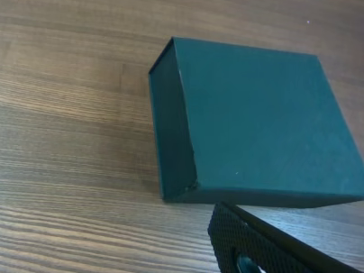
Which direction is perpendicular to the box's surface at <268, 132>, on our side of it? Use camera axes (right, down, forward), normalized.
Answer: x=0.45, y=-0.36, z=-0.81
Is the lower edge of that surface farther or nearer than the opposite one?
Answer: Nearer.
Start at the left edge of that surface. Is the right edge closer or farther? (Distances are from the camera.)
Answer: Farther.
